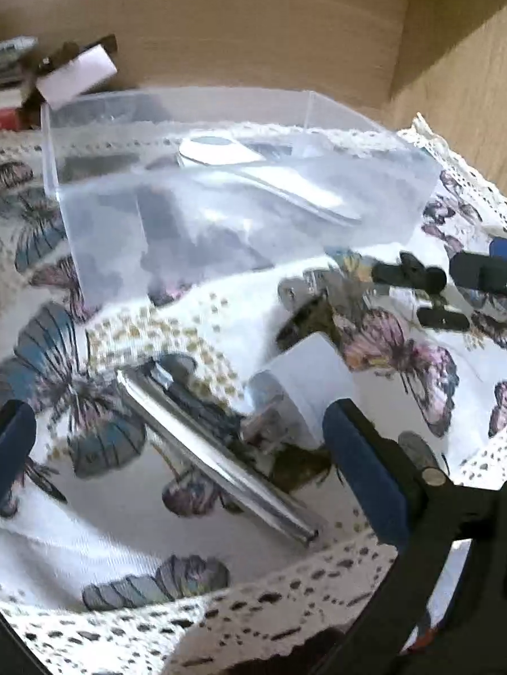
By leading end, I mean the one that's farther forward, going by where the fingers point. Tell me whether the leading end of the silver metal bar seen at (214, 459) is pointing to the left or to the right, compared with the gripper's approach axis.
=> Left
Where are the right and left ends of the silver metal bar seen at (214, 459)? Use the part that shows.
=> (315, 539) and (118, 370)
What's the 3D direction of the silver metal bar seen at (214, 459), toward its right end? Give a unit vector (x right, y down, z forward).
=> [0.78, 0.58, -0.22]
